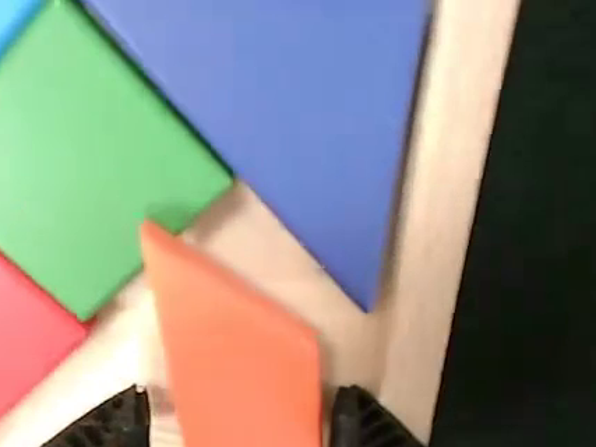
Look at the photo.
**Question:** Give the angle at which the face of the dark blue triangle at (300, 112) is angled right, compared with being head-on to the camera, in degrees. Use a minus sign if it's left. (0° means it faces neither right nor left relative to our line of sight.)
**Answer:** 6

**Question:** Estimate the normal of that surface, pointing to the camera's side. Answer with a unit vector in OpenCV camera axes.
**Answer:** [0.10, 0.29, -0.95]

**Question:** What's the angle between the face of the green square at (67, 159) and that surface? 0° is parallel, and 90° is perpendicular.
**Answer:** 2 deg

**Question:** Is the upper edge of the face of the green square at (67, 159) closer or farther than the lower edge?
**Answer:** Closer

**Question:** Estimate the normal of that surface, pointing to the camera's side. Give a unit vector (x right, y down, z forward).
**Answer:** [0.08, 0.32, -0.95]

